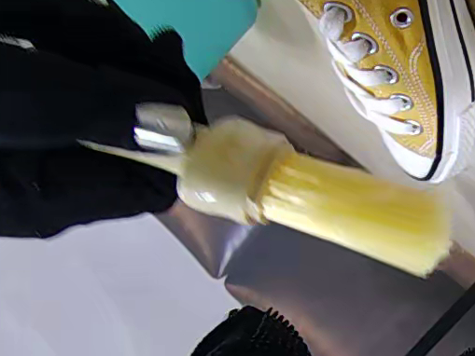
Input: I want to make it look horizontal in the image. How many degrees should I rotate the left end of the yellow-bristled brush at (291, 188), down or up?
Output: turn it 20 deg down
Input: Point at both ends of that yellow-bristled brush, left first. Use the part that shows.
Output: (89, 114) and (449, 247)
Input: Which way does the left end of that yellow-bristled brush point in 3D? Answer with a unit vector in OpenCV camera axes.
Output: (-0.94, -0.31, 0.14)
